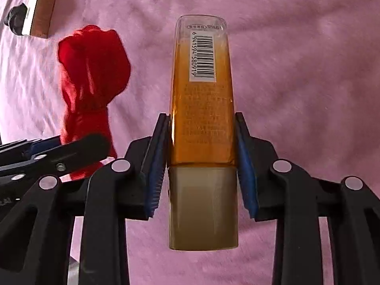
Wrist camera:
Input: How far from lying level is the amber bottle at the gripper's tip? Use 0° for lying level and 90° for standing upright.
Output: 22°.
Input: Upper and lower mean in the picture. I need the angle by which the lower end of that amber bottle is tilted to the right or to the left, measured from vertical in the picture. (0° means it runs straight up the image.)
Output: To the right by 1°.
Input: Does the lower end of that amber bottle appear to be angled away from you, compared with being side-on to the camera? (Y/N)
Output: N
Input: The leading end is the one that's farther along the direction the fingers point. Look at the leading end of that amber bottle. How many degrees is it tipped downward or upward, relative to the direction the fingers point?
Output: Upward by 45°.
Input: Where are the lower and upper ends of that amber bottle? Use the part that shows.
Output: 203,251 and 200,14
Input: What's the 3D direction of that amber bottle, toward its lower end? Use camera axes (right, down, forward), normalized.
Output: [-0.01, 0.98, -0.18]
